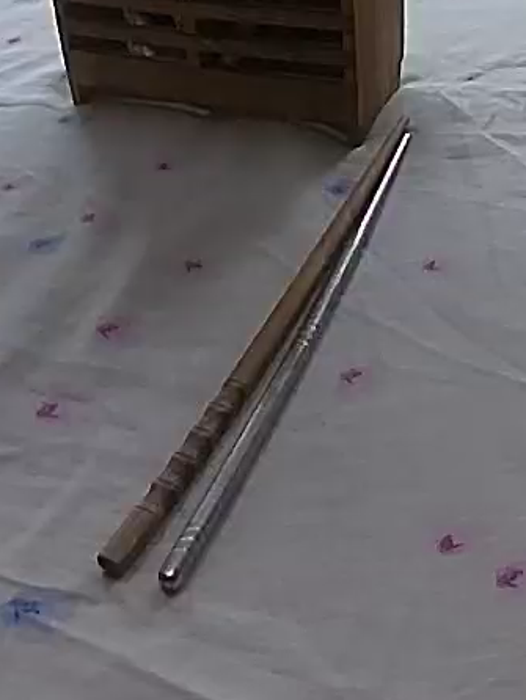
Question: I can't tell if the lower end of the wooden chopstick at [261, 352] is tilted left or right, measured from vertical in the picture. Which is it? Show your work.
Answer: Ends: lower [104, 574]; upper [404, 118]
Result: Left

